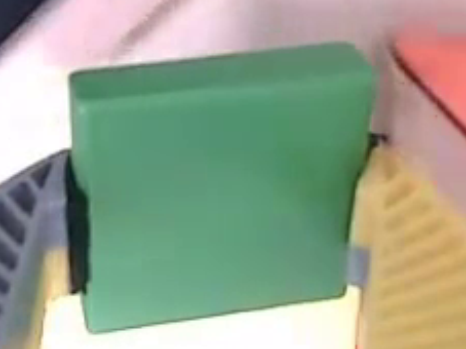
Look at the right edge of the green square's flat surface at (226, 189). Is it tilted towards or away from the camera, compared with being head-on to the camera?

away

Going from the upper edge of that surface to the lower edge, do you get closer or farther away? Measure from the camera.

farther away

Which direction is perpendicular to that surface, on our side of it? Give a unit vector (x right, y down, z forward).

[0.20, 0.56, -0.80]

